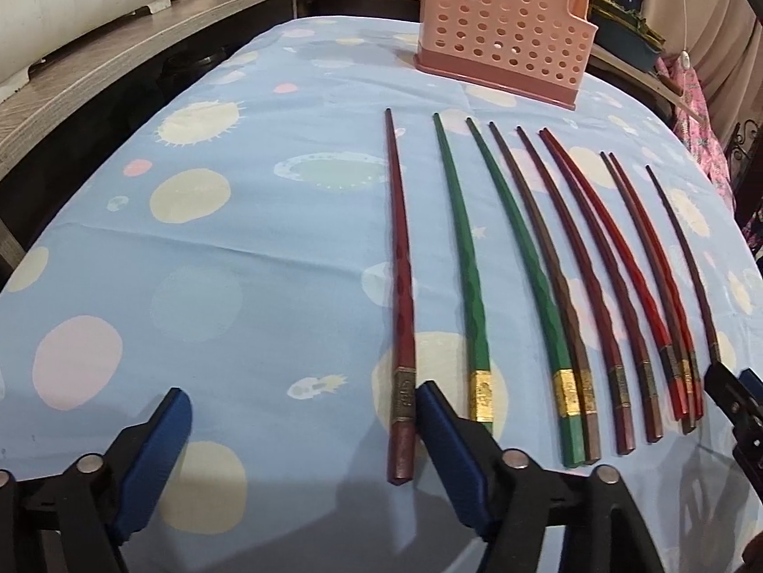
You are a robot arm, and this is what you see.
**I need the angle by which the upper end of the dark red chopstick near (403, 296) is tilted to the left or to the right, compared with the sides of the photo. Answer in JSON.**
{"direction": "left", "degrees": 2}

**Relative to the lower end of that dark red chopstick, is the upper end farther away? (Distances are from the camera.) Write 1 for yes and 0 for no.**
1

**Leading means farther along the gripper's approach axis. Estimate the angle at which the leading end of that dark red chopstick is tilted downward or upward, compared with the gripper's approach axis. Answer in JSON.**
{"direction": "up", "degrees": 40}

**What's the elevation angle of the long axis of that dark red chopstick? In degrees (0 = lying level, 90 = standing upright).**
0 deg

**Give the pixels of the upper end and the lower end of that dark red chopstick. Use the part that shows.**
(387, 108) and (399, 484)

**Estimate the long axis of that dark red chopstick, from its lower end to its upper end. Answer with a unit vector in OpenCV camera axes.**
(0.01, -0.81, 0.59)

